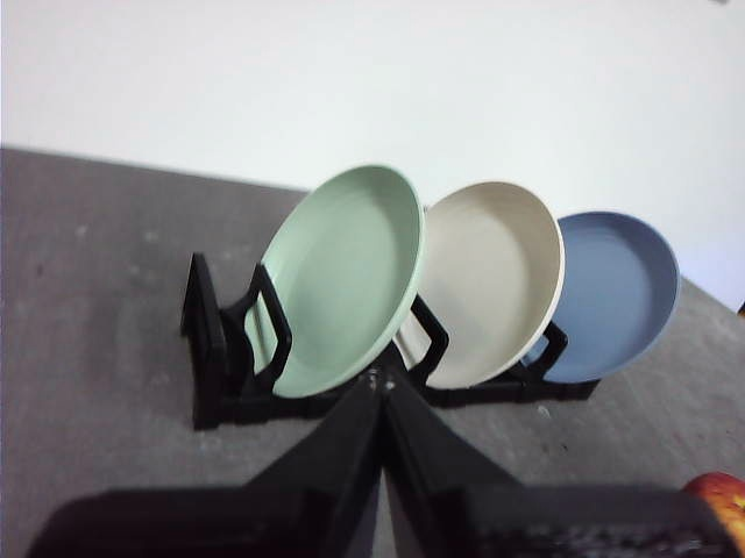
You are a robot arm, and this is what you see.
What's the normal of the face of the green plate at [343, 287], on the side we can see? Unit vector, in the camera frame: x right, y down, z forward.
[-0.66, -0.41, -0.63]
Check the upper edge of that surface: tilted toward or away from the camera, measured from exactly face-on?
Away.
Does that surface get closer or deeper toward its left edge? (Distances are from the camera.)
Deeper.
